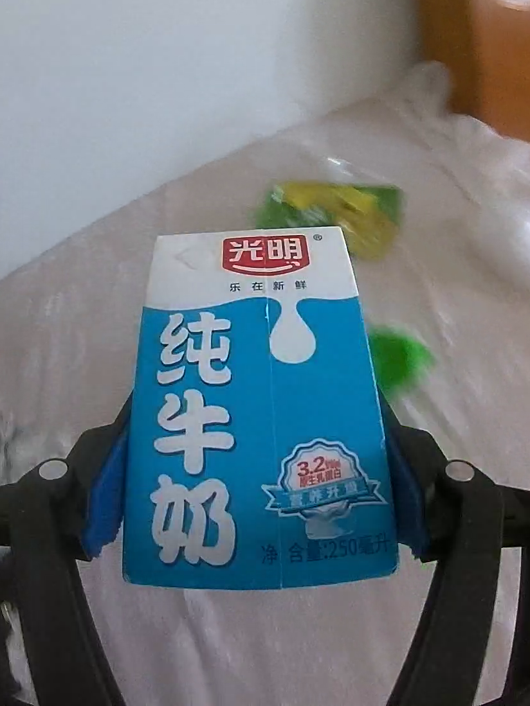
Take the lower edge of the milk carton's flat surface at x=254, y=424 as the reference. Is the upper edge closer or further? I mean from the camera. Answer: further
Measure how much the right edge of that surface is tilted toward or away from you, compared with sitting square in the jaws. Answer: 3 deg toward me
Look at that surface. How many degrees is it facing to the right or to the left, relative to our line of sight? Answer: 3 deg to the left
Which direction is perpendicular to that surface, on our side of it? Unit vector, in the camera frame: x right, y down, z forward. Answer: x=-0.02, y=-0.47, z=-0.88
